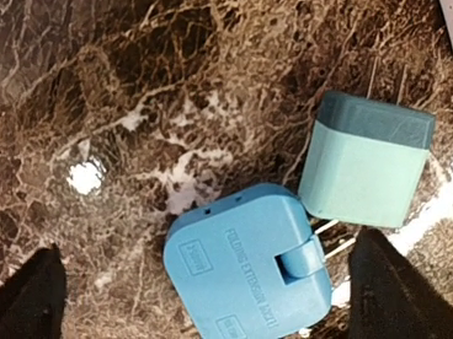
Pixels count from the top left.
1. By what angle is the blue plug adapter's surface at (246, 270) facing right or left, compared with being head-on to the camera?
Right by 7 degrees.
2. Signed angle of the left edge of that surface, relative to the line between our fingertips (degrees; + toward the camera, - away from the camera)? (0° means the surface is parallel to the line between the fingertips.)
-1
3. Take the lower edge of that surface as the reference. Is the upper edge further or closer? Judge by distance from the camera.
Closer.
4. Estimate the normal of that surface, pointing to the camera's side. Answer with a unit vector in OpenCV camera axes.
x=0.07, y=0.25, z=-0.97
